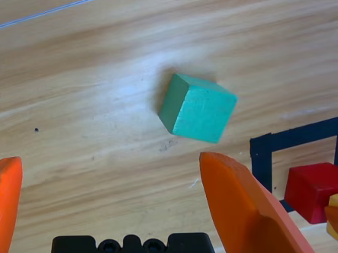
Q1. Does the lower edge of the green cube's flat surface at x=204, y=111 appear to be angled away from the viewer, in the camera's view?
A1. yep

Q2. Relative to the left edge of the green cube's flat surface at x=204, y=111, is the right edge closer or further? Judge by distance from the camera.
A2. further

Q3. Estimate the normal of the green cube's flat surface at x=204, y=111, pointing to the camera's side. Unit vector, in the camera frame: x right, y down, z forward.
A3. [0.25, 0.37, -0.89]

